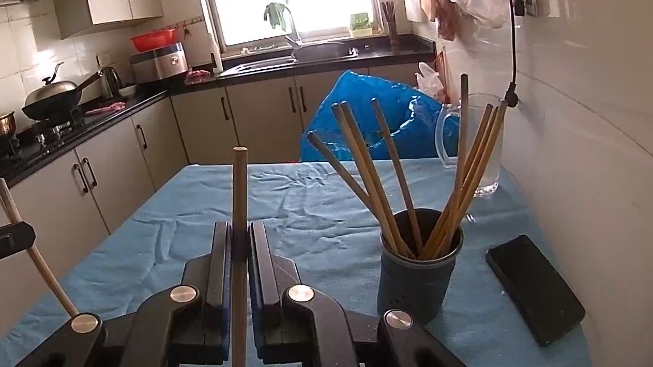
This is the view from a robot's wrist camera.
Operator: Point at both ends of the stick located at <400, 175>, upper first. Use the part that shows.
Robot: <373, 98> and <421, 254>
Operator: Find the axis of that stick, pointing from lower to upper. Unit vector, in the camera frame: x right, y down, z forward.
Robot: (-0.29, -0.95, 0.07)
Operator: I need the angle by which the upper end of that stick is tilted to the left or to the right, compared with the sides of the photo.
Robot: left by 17 degrees
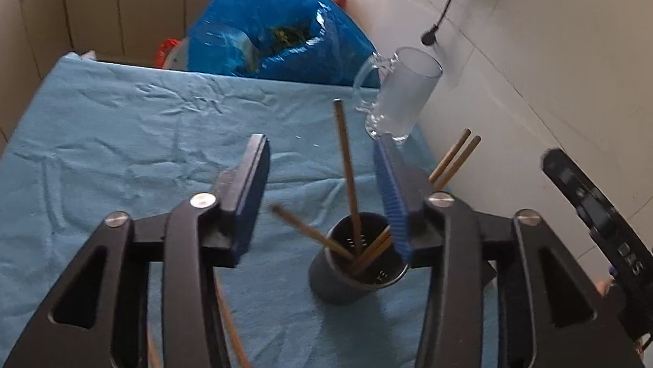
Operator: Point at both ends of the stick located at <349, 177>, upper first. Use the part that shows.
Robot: <337, 98> and <360, 255>
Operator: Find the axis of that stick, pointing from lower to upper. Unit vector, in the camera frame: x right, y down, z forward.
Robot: (-0.15, -0.85, -0.51)
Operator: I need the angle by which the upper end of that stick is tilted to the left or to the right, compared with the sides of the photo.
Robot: left by 8 degrees
